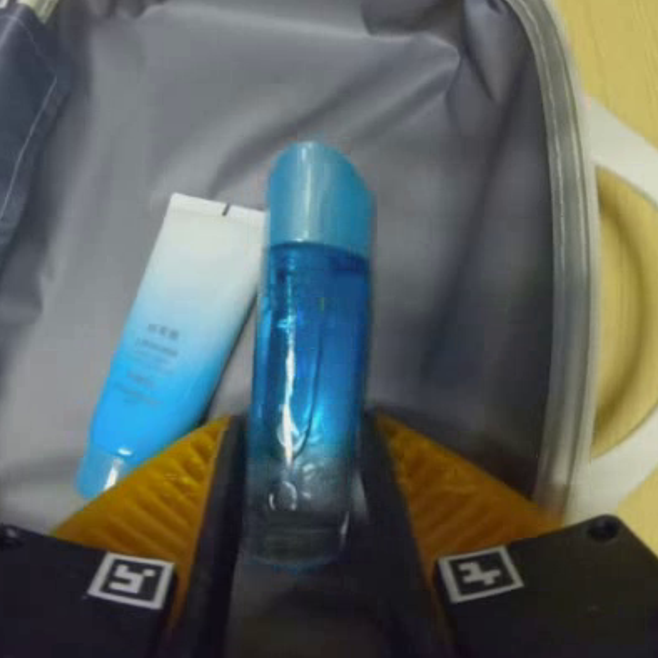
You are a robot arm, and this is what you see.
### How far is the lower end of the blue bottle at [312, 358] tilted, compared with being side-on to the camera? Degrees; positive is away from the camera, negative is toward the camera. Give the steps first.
Ends: lower [291, 569]; upper [330, 143]
Axis, upper to lower (right, down, forward): x=-0.06, y=0.98, z=-0.20
Result: -10

